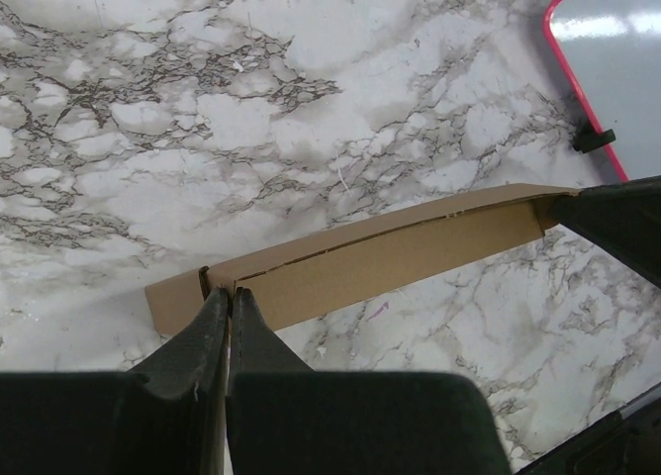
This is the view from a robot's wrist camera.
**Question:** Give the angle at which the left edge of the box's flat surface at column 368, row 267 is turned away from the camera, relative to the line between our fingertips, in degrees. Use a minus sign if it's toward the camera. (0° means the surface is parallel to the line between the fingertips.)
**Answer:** -26

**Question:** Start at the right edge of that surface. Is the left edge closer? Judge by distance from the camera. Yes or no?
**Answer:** yes

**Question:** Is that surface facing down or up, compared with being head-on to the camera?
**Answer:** down

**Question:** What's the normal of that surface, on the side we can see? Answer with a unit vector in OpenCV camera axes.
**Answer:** (0.60, 0.10, -0.79)

